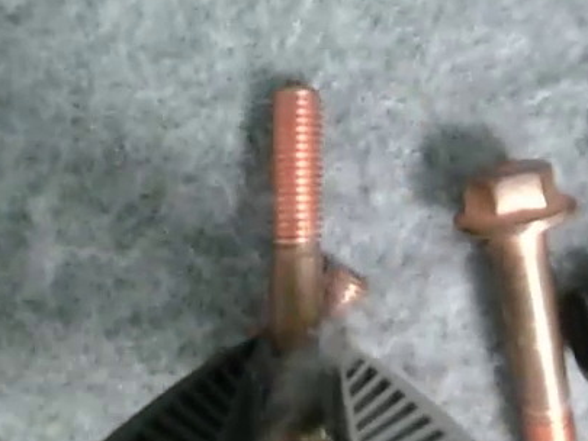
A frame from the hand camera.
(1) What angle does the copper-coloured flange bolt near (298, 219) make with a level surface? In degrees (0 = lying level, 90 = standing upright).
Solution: 11°
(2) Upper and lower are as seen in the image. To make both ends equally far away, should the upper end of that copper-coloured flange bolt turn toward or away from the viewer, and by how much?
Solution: Turn it toward the viewer by 2°
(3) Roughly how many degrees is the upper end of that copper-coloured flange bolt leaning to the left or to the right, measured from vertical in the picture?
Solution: To the left by 1°
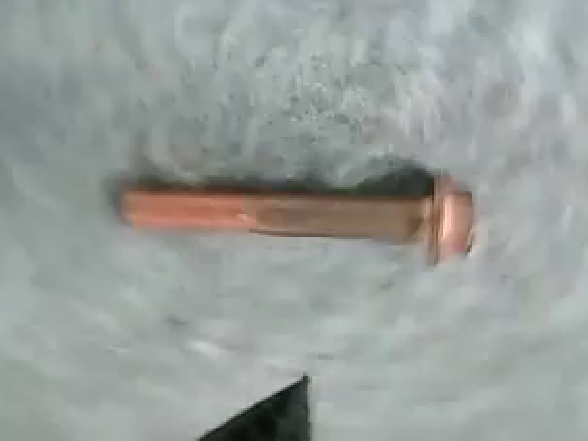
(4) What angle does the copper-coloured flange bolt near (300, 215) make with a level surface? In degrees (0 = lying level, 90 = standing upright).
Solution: 0°
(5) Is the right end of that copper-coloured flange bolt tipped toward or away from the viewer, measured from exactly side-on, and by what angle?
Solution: 0°
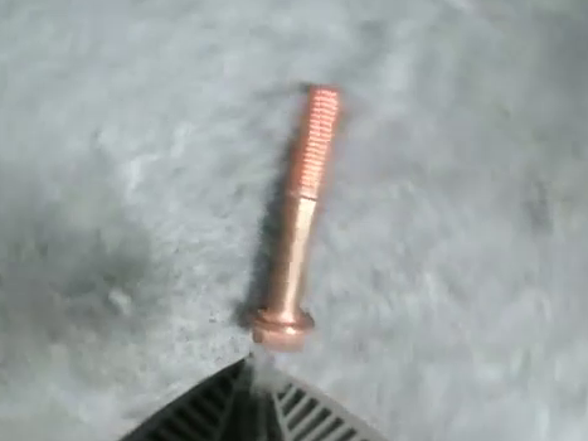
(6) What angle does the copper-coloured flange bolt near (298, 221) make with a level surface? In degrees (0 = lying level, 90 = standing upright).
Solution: 4°
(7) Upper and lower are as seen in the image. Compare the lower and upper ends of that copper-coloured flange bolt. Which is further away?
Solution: The lower end
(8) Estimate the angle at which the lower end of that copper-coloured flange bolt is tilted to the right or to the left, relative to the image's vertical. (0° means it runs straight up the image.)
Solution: To the left by 10°
